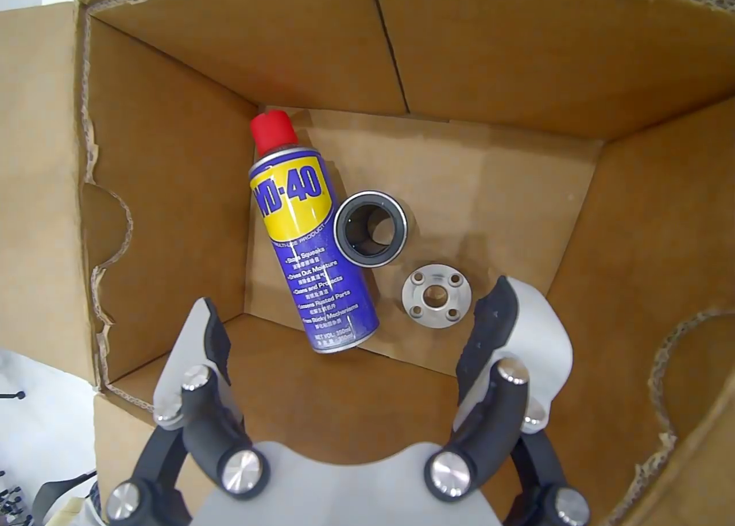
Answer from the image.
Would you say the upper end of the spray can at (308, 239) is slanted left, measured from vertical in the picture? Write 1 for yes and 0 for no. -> 1
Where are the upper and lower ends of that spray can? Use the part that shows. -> (267, 111) and (343, 350)
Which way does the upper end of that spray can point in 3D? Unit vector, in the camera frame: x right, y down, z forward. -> [-0.27, -0.95, -0.12]
